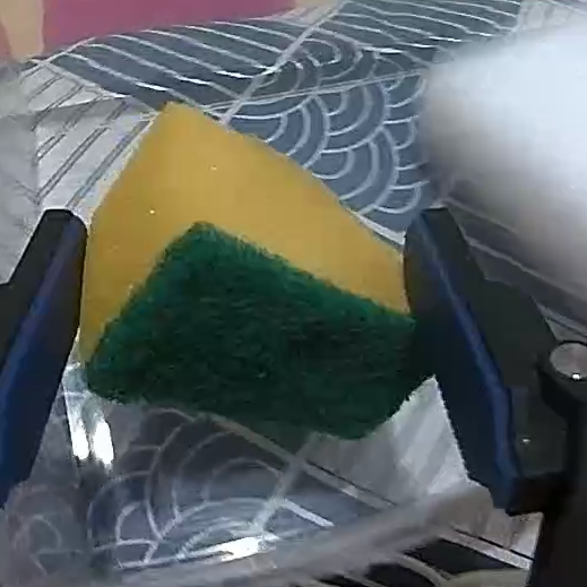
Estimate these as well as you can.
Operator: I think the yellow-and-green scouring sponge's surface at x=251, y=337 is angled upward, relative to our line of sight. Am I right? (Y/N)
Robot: N
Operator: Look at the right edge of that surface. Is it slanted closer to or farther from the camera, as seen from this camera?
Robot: farther
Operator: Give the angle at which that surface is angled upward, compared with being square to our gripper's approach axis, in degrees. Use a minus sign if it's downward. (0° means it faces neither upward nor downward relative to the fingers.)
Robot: -5
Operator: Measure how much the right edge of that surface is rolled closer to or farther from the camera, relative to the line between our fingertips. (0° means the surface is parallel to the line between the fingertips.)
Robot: 7° farther
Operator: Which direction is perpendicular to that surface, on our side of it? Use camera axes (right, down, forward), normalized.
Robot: [0.19, 0.64, -0.74]
